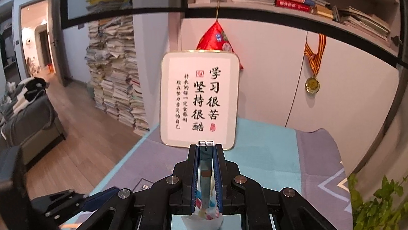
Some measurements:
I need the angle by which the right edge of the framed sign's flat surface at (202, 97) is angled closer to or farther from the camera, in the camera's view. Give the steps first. Normal (right, down, forward): (-0.09, 0.15, -0.98)
Result: closer by 5°
